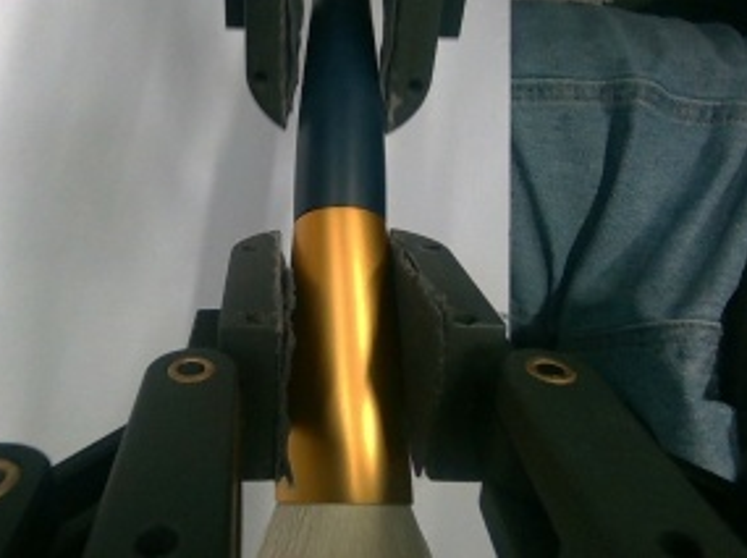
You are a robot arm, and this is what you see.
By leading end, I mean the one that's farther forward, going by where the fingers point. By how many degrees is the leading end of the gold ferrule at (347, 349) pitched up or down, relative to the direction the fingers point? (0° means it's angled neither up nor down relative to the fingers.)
up by 49 degrees

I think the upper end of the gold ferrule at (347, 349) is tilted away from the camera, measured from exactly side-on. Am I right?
yes

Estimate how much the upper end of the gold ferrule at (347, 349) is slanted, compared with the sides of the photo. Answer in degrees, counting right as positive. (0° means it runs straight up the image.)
0

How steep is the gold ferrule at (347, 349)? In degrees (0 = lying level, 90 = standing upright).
10 degrees

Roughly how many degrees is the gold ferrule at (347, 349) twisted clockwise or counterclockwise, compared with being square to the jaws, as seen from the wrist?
clockwise by 3 degrees

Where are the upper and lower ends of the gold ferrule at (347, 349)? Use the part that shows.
(346, 207) and (347, 503)

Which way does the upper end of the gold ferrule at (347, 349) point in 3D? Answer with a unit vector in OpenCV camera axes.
x=-0.02, y=-0.94, z=0.34

